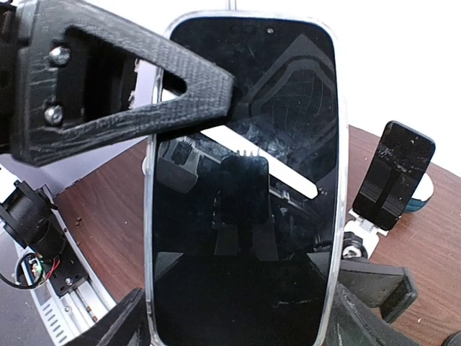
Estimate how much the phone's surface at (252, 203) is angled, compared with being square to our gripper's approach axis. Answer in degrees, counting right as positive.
-3
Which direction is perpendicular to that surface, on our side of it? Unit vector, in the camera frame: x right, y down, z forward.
(-0.07, -0.04, -1.00)
